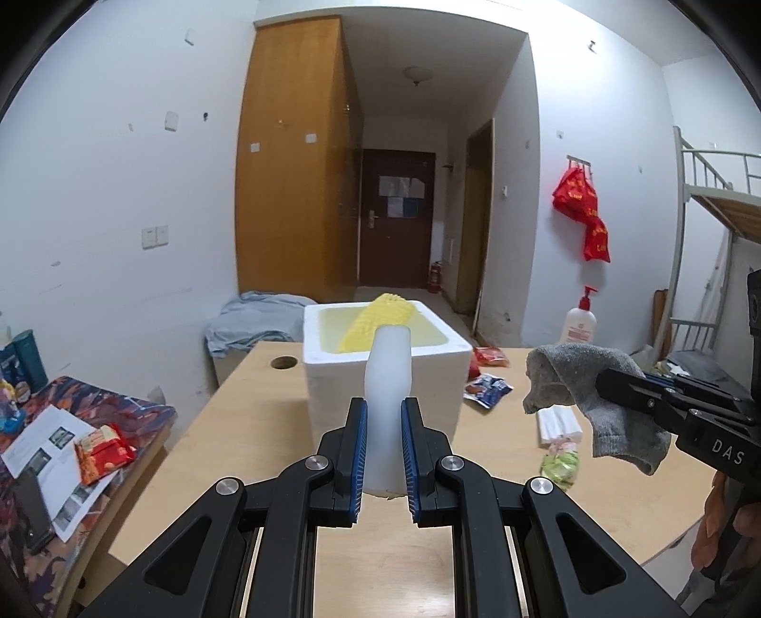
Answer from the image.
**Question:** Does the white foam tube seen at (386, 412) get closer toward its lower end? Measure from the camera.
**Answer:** Yep

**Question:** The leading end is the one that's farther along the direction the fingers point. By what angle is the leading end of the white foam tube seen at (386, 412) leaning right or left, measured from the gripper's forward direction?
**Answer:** 4° right

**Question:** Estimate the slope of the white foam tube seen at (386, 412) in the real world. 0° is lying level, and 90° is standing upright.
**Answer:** 27°

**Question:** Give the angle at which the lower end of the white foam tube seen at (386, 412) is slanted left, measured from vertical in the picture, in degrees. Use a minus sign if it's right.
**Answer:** 3

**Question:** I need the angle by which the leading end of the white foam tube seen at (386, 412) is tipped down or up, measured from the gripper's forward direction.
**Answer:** 35° up

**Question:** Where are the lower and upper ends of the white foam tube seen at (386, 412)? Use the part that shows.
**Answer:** (381, 498) and (390, 325)

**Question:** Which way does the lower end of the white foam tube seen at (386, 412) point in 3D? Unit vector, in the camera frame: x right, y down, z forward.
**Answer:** (-0.06, 0.71, -0.70)

